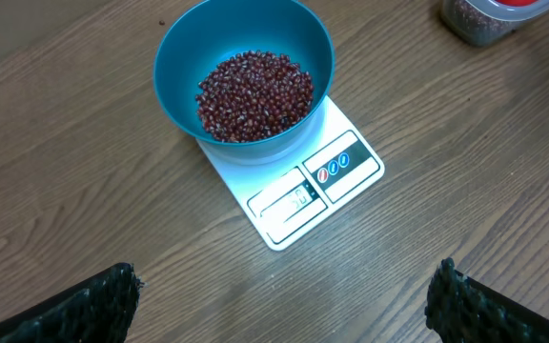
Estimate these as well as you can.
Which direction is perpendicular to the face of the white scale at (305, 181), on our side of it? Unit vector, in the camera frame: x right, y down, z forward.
x=-0.04, y=-0.22, z=-0.97
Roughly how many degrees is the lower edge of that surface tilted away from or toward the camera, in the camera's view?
Toward by 11°
